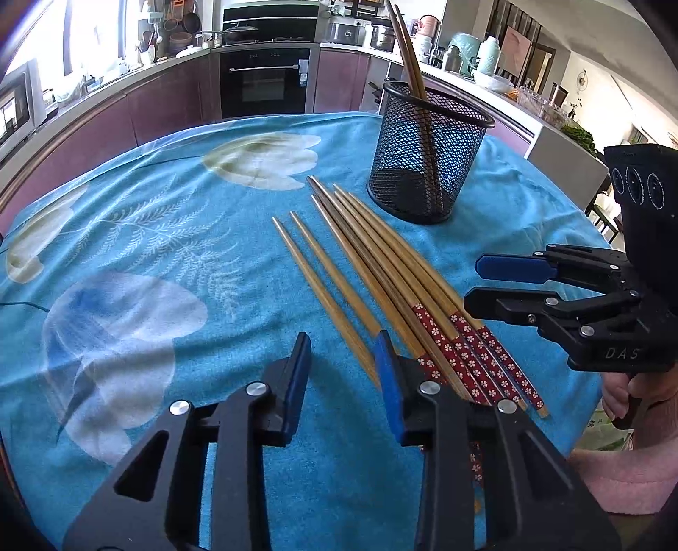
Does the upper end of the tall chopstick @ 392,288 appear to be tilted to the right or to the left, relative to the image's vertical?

Left.

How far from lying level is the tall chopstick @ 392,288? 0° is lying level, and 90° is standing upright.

2 deg.

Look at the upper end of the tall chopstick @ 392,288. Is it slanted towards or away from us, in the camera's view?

Away.

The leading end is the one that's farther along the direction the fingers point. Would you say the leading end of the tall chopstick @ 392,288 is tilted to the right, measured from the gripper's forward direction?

No.

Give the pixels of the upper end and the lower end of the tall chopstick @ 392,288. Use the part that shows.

310,176 and 468,403

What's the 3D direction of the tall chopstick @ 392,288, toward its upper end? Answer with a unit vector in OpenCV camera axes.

(-0.43, -0.73, 0.54)

